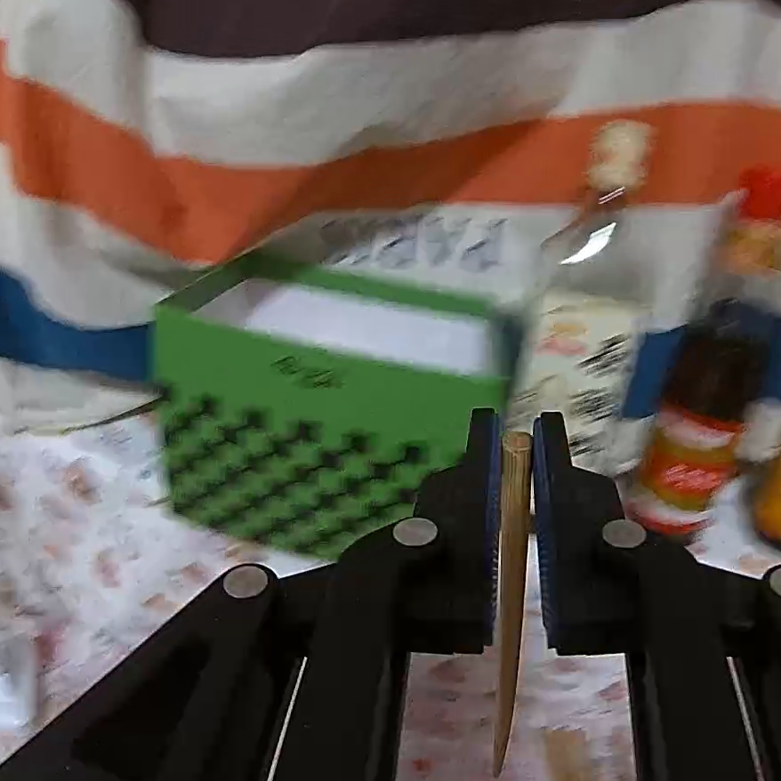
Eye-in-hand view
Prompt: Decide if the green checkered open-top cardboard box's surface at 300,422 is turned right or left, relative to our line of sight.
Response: left

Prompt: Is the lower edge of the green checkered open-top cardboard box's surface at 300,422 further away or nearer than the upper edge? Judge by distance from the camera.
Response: further away

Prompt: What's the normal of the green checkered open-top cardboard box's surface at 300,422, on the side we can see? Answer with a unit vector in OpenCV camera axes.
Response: x=-0.14, y=0.44, z=-0.89

